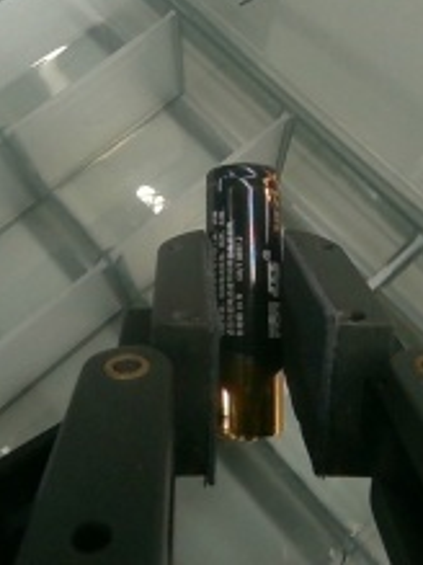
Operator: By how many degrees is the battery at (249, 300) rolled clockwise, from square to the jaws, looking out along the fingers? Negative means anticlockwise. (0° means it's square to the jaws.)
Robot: -2
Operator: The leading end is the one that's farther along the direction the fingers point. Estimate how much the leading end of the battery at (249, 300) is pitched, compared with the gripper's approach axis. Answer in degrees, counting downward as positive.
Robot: -68
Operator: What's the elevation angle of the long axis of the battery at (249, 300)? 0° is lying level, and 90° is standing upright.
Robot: 15°
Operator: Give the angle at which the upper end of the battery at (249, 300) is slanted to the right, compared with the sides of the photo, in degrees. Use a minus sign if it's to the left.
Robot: -2
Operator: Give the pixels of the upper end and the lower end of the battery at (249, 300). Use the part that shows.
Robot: (245, 165) and (252, 439)
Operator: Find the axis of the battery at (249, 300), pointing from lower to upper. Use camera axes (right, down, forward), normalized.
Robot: (-0.02, -1.00, 0.02)
